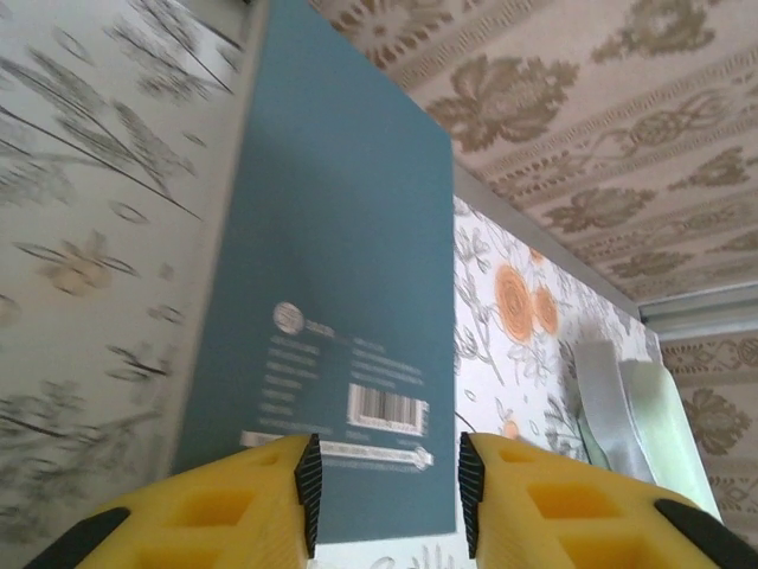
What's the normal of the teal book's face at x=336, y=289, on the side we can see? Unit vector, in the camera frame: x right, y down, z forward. [0.71, -0.22, -0.67]
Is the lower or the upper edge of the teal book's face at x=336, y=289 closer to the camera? the lower edge
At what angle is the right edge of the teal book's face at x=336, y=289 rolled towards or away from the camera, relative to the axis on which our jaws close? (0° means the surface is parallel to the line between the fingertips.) 47° away from the camera
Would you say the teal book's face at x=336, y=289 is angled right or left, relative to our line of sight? right
